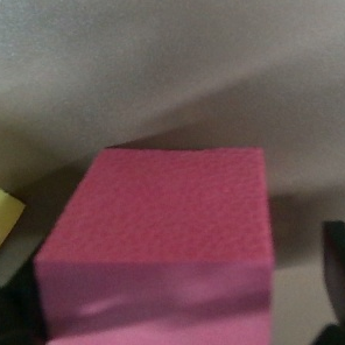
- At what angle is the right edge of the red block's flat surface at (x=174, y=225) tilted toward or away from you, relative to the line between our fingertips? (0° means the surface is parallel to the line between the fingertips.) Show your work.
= Normal (right, down, forward): x=-0.07, y=-0.86, z=-0.51
Line between the fingertips: x=0.99, y=0.00, z=-0.12
Result: 0 degrees
